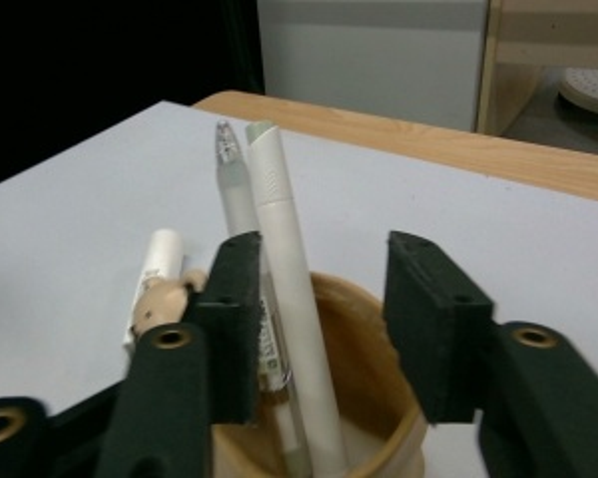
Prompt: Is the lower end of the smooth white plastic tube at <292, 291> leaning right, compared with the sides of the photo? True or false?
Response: True.

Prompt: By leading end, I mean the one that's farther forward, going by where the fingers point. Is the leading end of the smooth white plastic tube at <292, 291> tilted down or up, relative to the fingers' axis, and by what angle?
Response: 68 deg up.

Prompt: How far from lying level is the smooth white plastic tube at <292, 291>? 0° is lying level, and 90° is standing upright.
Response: 47 deg.

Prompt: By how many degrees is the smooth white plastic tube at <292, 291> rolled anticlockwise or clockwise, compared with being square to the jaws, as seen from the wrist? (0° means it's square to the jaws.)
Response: 14 deg anticlockwise.

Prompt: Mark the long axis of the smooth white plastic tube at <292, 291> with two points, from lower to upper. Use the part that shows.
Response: <334, 477> and <254, 122>

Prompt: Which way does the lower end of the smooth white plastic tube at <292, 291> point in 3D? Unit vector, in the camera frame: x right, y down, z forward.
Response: x=0.22, y=0.97, z=-0.06

